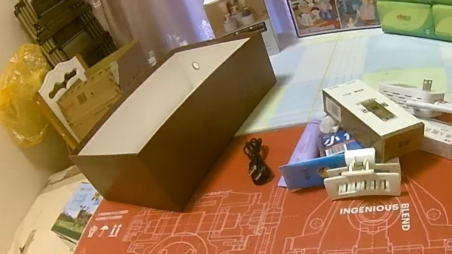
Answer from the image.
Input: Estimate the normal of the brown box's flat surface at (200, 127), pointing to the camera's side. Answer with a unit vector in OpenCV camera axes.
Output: [0.76, 0.01, -0.65]
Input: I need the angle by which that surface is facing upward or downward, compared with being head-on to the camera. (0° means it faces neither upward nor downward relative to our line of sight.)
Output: 0 degrees
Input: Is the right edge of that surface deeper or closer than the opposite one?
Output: deeper
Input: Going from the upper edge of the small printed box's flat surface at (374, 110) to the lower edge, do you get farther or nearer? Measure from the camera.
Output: nearer
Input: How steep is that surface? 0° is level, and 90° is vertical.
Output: 9 degrees
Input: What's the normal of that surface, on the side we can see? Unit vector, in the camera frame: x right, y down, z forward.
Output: [-0.29, -0.82, -0.50]
